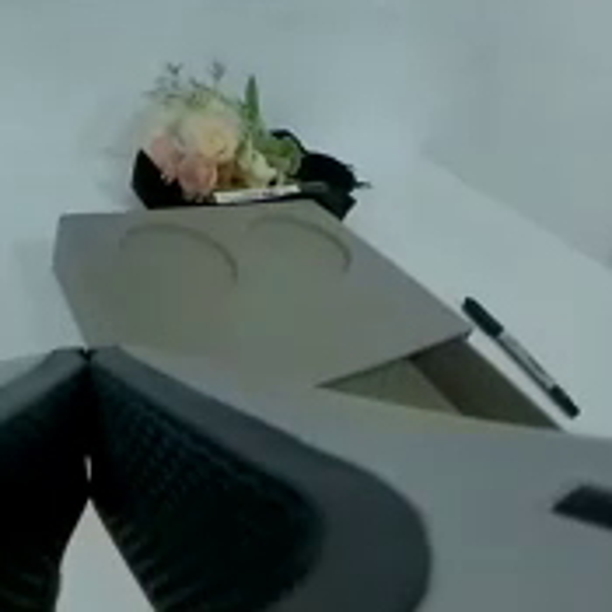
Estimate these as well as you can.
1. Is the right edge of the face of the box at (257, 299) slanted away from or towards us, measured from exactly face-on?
away from us
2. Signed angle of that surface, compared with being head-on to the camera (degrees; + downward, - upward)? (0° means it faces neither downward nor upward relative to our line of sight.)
-53
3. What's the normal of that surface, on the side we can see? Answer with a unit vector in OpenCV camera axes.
x=0.32, y=-0.76, z=-0.56
